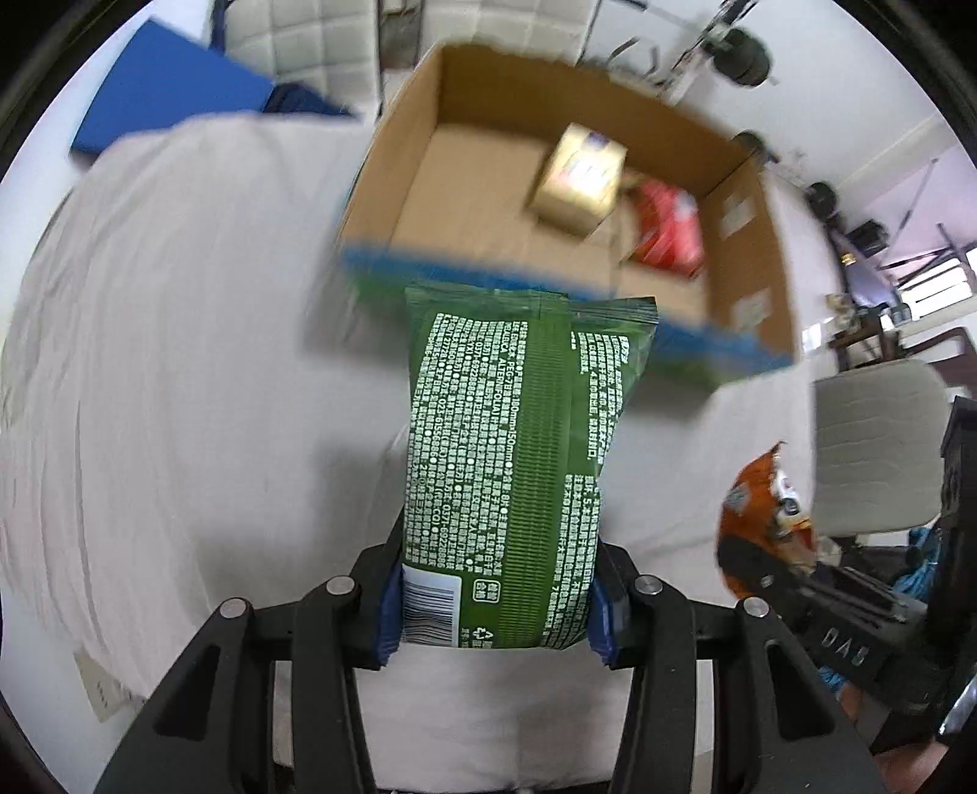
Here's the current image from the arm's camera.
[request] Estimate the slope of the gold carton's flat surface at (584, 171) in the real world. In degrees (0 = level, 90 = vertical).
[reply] 7 deg.
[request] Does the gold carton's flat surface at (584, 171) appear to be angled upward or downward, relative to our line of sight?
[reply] Upward.
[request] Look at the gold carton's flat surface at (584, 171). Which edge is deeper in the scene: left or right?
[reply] The right edge.
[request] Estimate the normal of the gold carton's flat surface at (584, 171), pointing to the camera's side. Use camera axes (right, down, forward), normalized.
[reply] [0.12, -0.07, -0.99]
